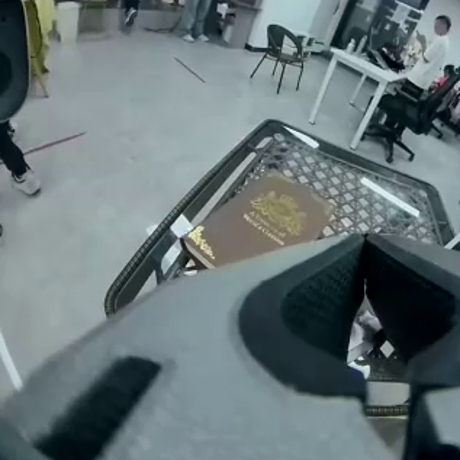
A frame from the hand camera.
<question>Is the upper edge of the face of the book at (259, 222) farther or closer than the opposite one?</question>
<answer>Farther</answer>
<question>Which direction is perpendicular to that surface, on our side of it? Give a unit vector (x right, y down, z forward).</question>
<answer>x=0.04, y=-0.54, z=-0.84</answer>
